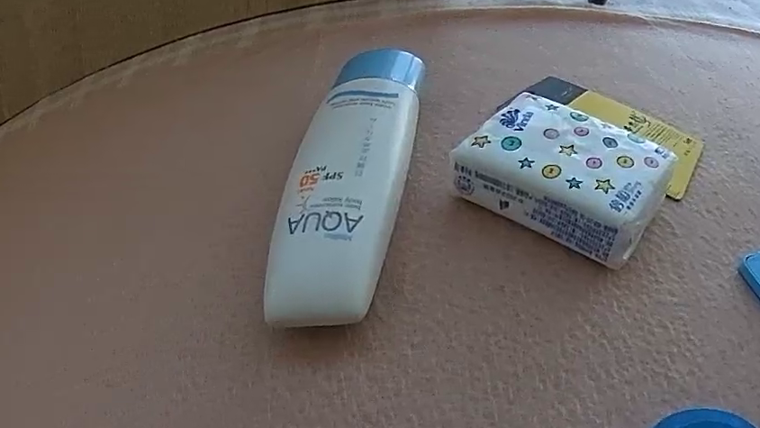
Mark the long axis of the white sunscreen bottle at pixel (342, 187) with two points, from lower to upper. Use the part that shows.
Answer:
(305, 332) and (395, 48)
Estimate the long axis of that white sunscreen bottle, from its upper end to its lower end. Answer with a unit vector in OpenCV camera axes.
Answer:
x=-0.16, y=0.75, z=-0.64
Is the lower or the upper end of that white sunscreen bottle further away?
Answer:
The upper end
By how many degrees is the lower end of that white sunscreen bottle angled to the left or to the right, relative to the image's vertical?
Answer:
18° to the left
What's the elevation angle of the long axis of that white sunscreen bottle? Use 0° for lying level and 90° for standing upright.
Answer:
5°
